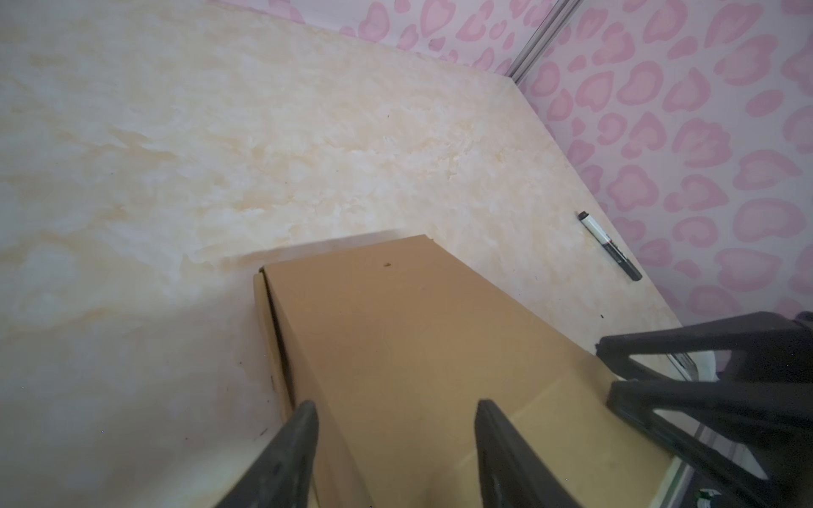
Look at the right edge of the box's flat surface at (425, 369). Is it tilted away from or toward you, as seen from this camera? Away
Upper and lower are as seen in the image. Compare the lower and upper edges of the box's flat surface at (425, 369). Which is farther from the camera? Upper
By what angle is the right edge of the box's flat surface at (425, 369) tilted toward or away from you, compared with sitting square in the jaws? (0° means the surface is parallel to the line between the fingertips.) 7° away
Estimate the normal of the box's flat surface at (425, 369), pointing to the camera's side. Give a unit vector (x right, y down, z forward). (0.13, -0.88, -0.45)
